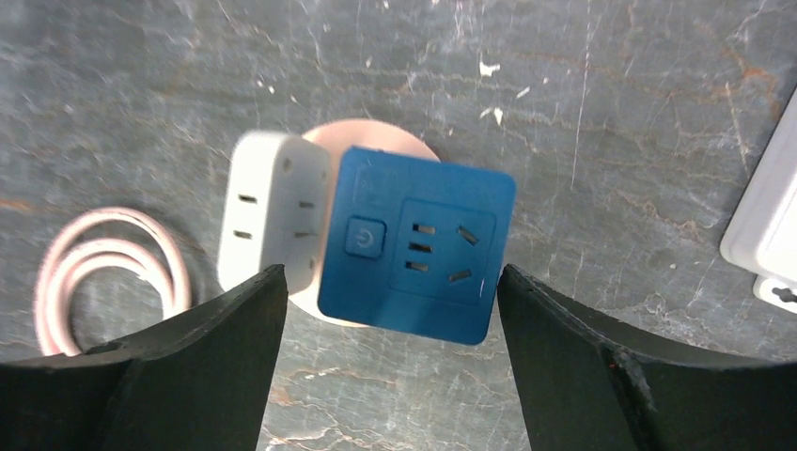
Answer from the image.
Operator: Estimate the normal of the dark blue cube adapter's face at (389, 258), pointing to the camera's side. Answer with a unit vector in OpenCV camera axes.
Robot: (-0.05, 0.08, -1.00)
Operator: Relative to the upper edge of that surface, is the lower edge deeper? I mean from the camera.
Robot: yes
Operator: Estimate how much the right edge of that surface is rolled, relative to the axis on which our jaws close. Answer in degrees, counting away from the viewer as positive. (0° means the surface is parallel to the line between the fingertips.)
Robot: -3
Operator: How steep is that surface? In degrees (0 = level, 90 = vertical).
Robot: 2°
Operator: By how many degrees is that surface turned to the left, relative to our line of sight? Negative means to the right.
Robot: 4
